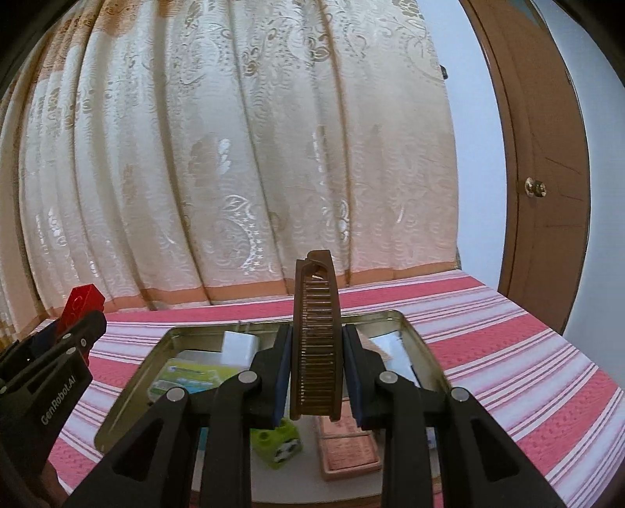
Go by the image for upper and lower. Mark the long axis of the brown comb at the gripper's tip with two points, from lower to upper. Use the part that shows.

(x=317, y=421) and (x=315, y=250)

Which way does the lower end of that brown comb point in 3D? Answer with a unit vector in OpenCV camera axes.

x=0.00, y=0.71, z=-0.70

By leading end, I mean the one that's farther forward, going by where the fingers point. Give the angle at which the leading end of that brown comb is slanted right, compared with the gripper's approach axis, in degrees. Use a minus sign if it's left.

-1

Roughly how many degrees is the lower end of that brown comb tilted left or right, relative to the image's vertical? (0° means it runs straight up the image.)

Right by 1°.

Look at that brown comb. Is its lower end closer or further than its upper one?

Closer.

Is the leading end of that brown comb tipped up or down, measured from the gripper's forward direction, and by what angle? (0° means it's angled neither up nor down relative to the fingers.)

Up by 35°.

